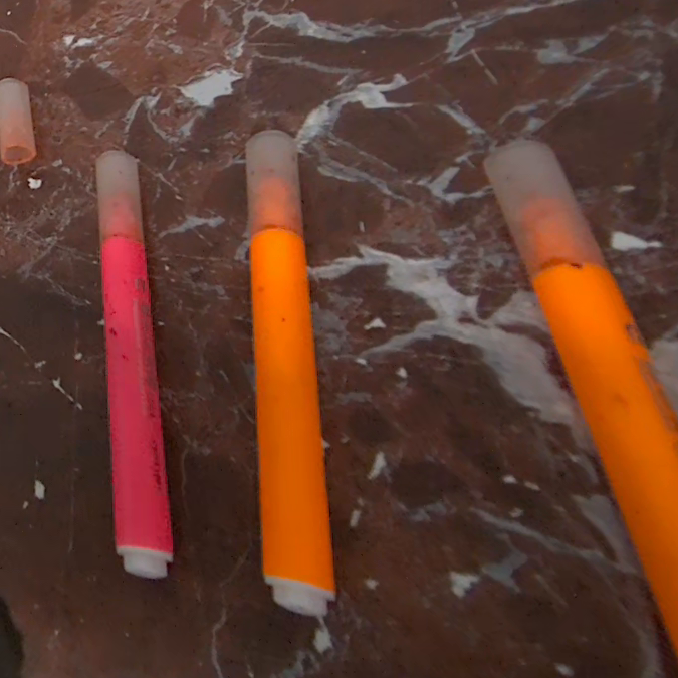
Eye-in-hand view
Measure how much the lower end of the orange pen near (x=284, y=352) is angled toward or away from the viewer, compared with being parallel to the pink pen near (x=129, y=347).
0 deg
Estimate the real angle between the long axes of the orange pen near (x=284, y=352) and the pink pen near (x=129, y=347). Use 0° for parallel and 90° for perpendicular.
5 deg
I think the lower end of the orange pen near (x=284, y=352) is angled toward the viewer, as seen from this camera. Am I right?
yes
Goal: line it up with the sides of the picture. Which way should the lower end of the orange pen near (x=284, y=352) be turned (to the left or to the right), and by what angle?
turn it 5 deg left
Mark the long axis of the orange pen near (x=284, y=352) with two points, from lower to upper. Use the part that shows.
(x=306, y=614) and (x=265, y=131)
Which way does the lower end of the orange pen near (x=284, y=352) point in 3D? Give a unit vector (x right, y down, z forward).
(0.03, 0.94, -0.33)
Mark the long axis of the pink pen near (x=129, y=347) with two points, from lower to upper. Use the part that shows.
(x=145, y=577) and (x=116, y=150)
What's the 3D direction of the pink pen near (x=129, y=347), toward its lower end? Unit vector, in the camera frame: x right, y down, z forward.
(0.12, 0.93, -0.33)
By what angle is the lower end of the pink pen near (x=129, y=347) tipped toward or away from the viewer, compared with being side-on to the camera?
20 deg toward
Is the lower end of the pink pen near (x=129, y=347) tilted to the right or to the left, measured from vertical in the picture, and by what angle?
4 deg right
